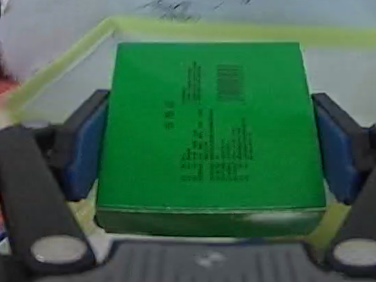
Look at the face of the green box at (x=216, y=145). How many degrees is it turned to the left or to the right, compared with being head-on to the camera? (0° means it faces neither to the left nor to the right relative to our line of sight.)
0 degrees

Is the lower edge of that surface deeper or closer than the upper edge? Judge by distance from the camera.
Closer

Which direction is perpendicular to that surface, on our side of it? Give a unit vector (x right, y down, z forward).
x=-0.05, y=-0.53, z=-0.85

